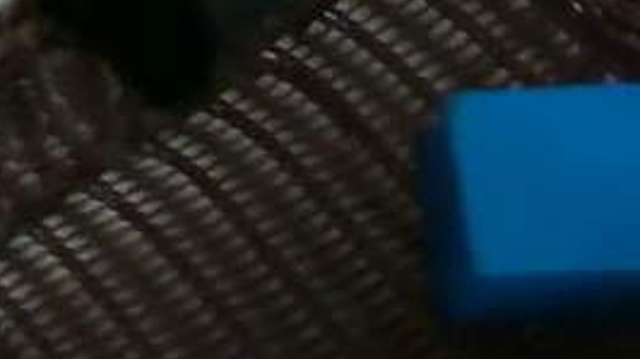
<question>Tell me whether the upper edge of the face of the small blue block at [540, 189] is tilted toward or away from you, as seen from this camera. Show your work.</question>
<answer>Normal (right, down, forward): x=0.13, y=-0.44, z=-0.89
Result: away from me</answer>
